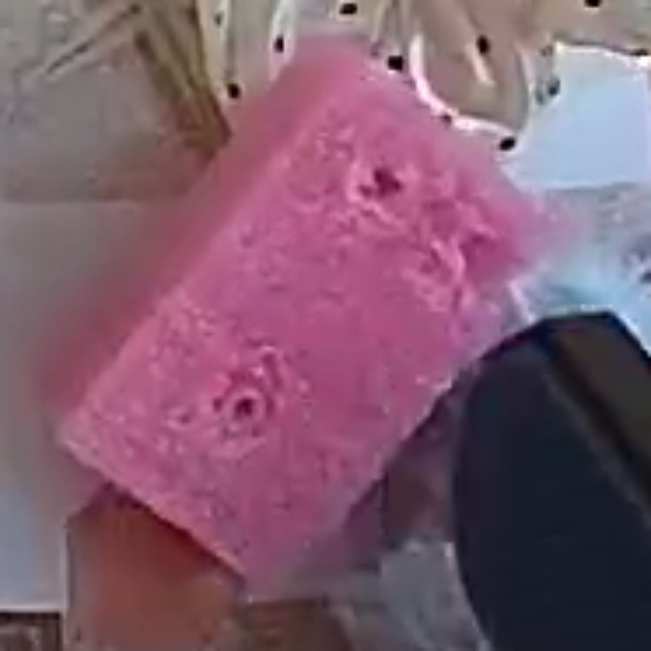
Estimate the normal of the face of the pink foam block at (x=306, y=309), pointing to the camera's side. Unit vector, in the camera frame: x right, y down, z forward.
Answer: x=0.32, y=0.31, z=-0.90
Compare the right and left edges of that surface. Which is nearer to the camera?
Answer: The left edge
